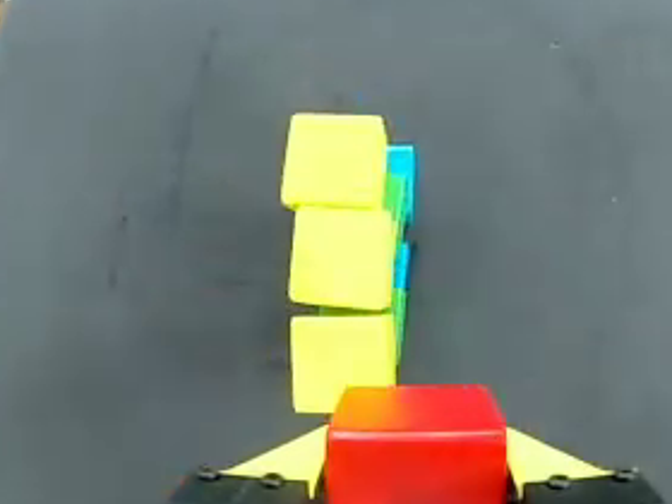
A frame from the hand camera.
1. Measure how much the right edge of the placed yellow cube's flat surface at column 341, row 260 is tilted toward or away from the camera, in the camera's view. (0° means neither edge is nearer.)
toward by 8 degrees
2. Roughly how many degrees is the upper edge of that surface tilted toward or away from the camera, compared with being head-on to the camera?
away by 5 degrees
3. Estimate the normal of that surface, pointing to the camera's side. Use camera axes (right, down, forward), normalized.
(-0.15, -0.11, -0.98)
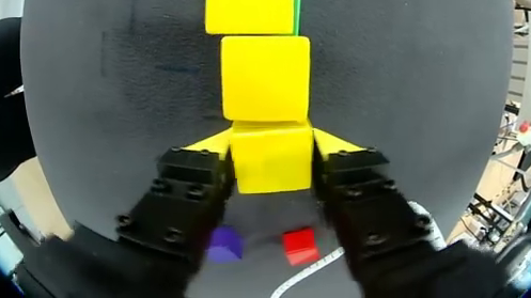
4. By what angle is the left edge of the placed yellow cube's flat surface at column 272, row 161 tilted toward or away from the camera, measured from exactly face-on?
0 degrees
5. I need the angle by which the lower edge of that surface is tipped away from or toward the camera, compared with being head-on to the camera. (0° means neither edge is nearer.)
away by 29 degrees
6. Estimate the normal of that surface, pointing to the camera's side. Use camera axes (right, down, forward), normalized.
(-0.03, 0.44, -0.90)
